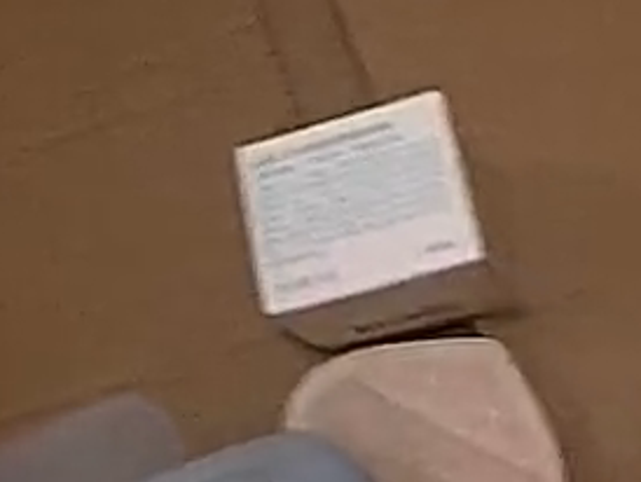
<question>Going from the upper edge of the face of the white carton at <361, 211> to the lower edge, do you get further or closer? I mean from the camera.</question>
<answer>closer</answer>
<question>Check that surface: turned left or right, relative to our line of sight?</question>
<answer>left</answer>
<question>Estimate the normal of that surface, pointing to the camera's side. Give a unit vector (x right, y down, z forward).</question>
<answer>(-0.31, -0.22, -0.93)</answer>
